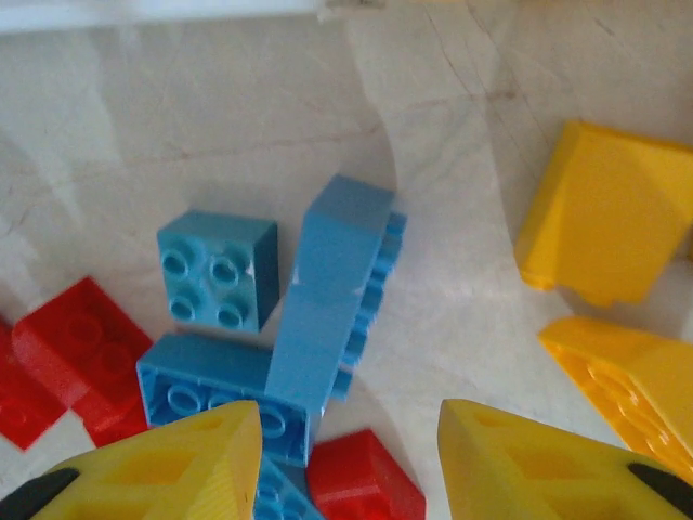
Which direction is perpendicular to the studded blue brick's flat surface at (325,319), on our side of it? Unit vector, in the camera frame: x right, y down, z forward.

x=-0.21, y=0.44, z=-0.87

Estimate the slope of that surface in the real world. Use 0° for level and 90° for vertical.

1°

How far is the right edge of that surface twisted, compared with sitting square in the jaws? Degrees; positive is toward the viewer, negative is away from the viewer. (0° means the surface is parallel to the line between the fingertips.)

13

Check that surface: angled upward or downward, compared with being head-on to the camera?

down

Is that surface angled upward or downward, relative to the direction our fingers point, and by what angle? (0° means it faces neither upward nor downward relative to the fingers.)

0°

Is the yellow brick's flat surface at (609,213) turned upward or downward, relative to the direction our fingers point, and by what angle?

1° down

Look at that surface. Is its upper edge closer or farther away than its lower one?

closer

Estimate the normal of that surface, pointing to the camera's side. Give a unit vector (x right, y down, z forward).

x=-0.24, y=0.44, z=-0.86

